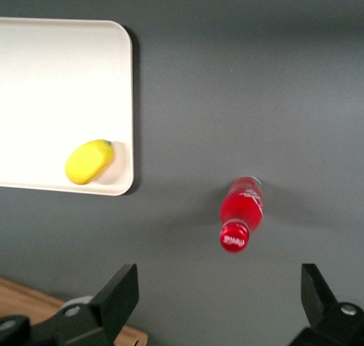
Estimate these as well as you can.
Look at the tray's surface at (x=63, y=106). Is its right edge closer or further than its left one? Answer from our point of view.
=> Closer
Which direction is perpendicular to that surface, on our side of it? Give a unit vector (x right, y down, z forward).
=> x=-0.27, y=0.18, z=-0.95
